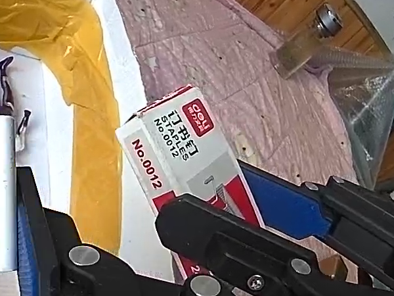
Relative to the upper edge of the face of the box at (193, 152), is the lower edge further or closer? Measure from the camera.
closer
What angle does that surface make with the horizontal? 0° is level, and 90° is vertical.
8°
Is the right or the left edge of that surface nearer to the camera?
left
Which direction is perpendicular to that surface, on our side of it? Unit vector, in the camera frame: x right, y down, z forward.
[0.68, -0.35, -0.64]
